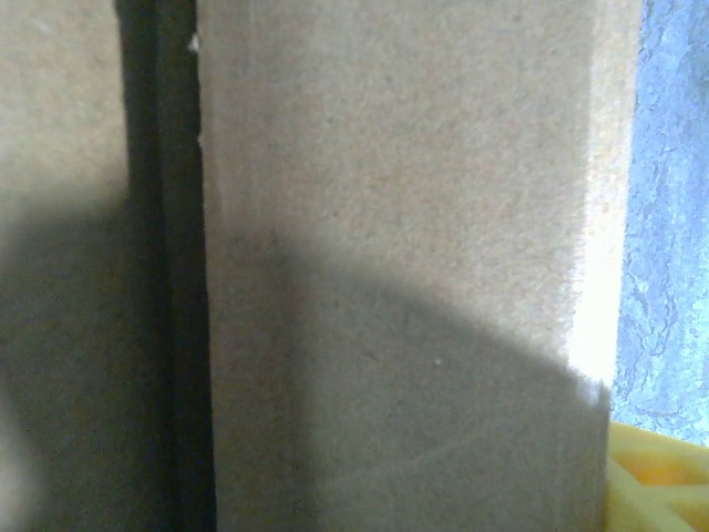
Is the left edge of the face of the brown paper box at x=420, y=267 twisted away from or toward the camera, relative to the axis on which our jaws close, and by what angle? Toward by 5°.
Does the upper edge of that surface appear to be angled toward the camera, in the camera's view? Yes.
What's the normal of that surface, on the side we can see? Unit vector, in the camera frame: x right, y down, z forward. x=0.06, y=0.16, z=-0.99
